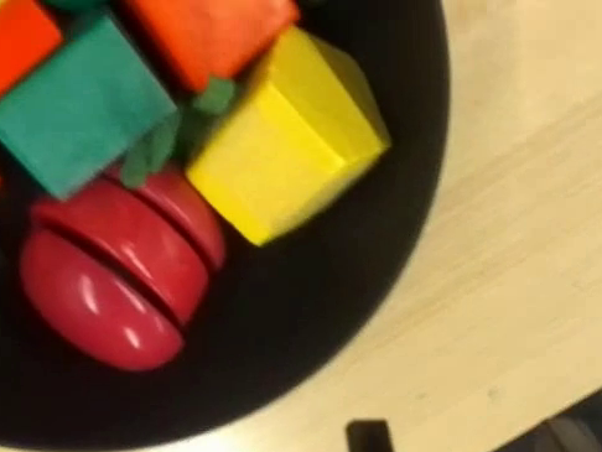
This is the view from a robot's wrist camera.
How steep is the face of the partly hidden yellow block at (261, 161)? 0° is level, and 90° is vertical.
41 degrees.
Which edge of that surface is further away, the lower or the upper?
Lower.
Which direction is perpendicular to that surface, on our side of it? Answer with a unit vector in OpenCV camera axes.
(-0.43, 0.53, -0.73)
